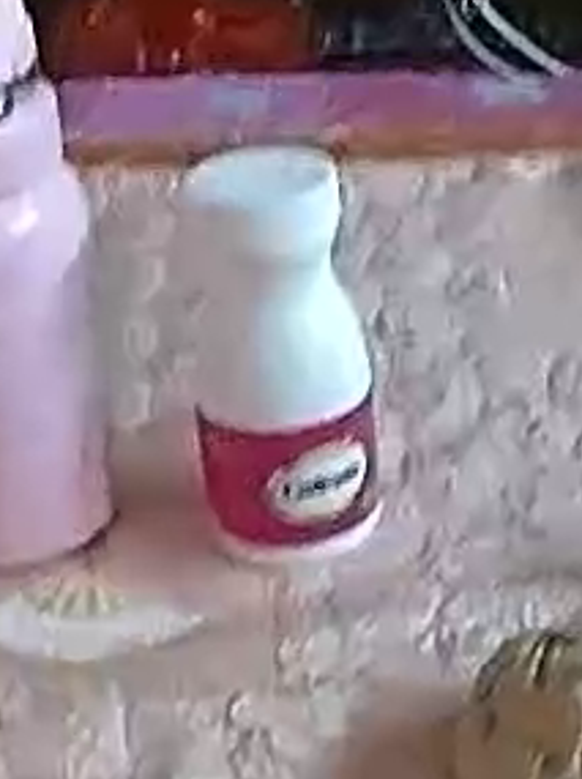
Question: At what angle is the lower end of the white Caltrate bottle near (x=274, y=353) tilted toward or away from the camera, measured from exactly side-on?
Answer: 20 degrees away

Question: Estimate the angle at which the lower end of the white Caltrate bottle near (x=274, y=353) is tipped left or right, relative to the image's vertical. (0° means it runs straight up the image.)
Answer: 9 degrees right

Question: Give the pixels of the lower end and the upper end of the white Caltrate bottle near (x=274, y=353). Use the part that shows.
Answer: (x=307, y=557) and (x=244, y=149)

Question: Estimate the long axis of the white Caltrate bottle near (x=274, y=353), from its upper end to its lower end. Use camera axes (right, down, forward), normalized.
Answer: (0.14, 0.92, 0.36)

